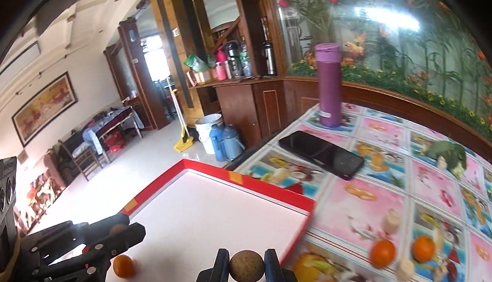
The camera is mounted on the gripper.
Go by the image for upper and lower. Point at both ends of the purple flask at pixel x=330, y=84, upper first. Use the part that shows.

x=326, y=42 and x=331, y=127

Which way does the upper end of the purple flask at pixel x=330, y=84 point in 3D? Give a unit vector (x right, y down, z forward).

[-0.20, -0.88, -0.43]

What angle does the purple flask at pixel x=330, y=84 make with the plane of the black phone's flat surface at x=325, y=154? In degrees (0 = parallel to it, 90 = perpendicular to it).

86 degrees

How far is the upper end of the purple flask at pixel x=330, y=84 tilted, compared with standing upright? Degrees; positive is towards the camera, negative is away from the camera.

0

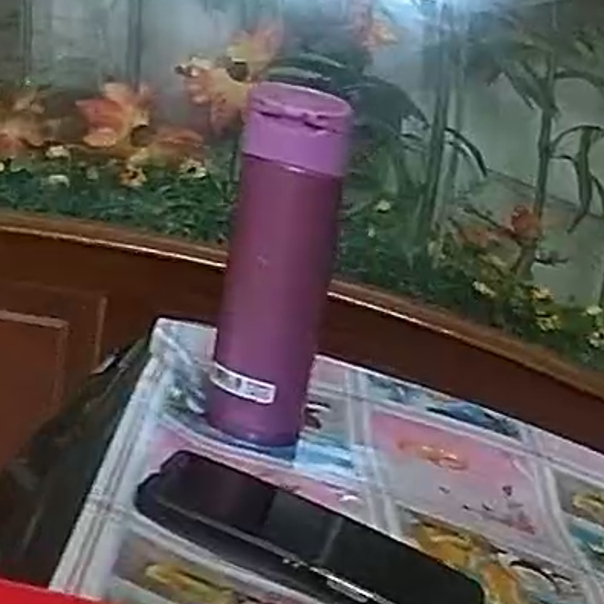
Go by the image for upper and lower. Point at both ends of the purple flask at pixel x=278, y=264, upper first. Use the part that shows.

x=296, y=86 and x=249, y=443

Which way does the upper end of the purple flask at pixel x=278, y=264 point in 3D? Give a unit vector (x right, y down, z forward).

[0.21, -0.96, -0.16]

